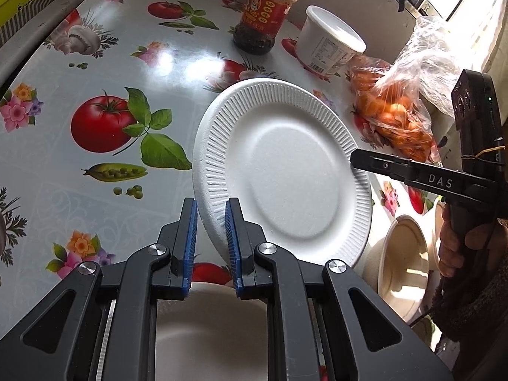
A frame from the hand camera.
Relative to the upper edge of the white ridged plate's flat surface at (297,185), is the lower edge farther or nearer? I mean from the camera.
nearer
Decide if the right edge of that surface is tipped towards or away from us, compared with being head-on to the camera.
away
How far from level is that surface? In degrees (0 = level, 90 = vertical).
5°
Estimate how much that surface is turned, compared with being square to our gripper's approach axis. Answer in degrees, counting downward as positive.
-42
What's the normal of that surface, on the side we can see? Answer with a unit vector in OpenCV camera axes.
x=0.46, y=-0.26, z=-0.85
